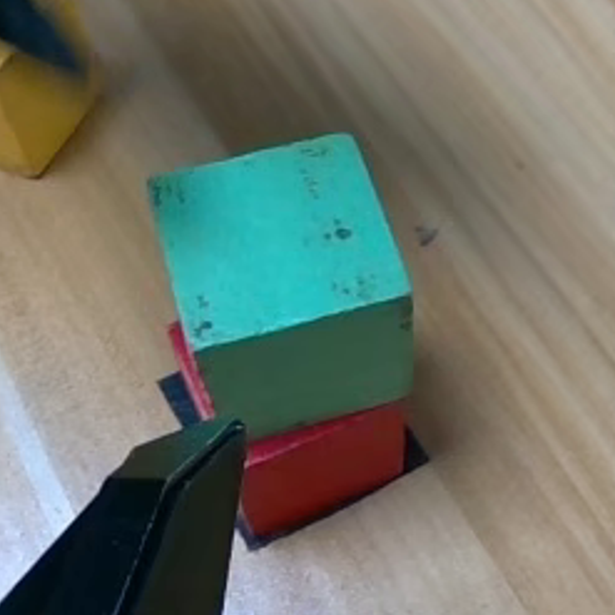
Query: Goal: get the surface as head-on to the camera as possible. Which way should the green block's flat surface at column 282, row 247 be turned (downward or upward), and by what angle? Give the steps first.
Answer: Normal (right, down, forward): [-0.07, -0.55, -0.83]
Result: turn it 37 degrees downward
